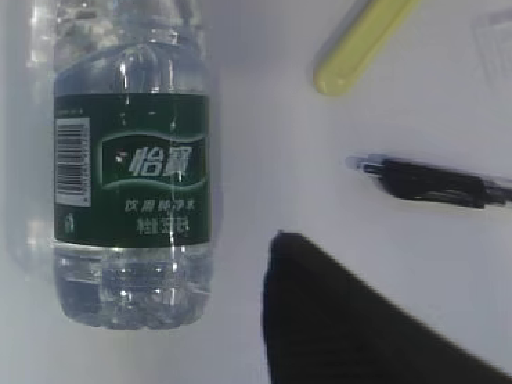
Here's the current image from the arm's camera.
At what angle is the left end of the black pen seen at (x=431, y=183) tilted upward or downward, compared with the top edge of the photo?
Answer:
12 degrees up
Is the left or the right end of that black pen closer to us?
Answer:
left
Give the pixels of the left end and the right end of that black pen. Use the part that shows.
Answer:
(x=358, y=168) and (x=511, y=200)
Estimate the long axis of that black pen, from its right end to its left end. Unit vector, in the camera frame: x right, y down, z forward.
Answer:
[-0.92, -0.18, -0.35]
